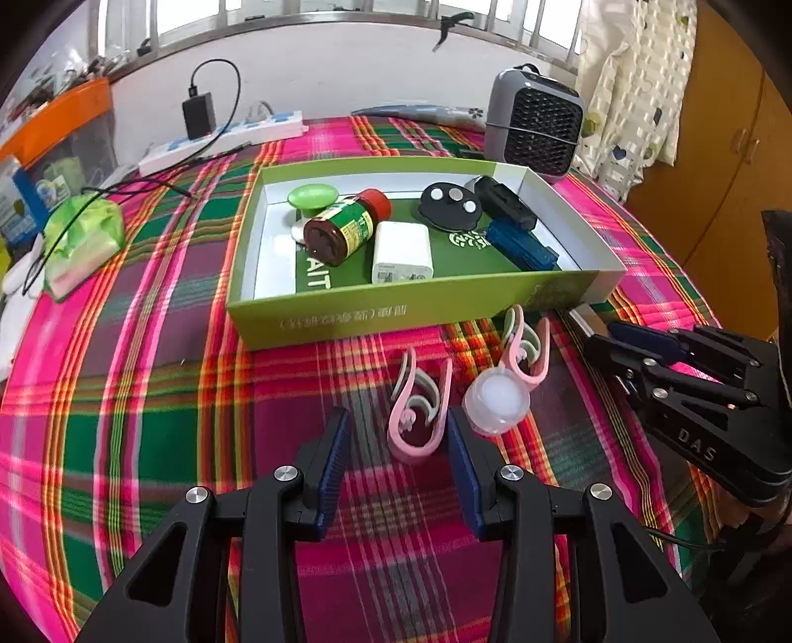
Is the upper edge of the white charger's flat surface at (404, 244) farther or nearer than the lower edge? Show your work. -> Normal (right, down, forward): (0.10, -0.59, -0.80)
Result: farther
